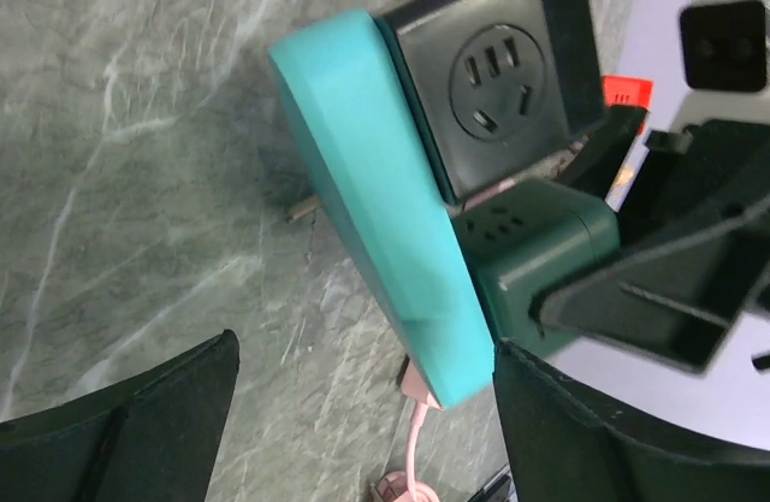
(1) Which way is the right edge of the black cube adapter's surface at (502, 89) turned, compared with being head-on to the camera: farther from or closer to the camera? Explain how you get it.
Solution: Normal (right, down, forward): (0.33, 0.32, -0.89)
Result: Farther.
